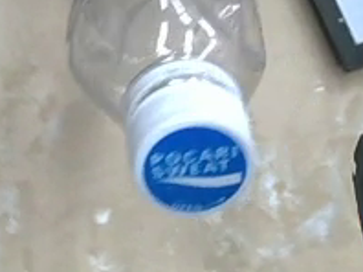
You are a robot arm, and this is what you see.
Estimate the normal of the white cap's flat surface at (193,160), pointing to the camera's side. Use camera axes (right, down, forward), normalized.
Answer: [0.09, 0.48, -0.87]
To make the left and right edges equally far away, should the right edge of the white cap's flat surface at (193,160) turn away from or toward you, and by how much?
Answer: turn it toward me by 7°
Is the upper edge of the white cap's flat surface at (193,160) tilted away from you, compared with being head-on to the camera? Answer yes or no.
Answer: no
